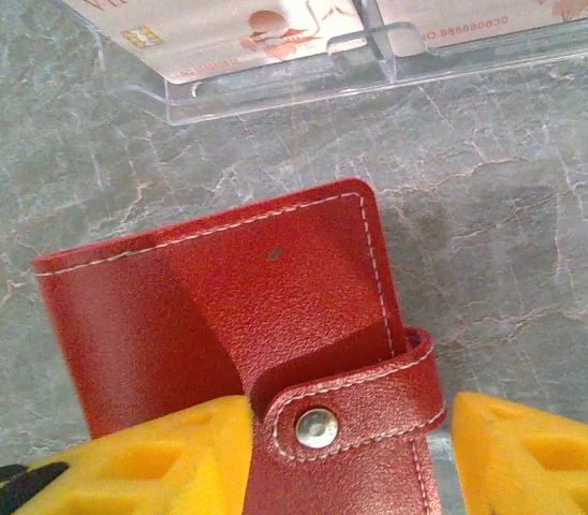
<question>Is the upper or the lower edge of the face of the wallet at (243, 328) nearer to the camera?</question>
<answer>The upper edge.</answer>
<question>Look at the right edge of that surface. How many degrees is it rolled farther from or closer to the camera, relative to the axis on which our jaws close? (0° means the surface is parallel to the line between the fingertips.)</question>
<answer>Farther from the camera by 6 degrees.</answer>
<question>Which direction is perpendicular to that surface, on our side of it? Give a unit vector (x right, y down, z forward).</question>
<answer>[-0.02, 0.09, -1.00]</answer>
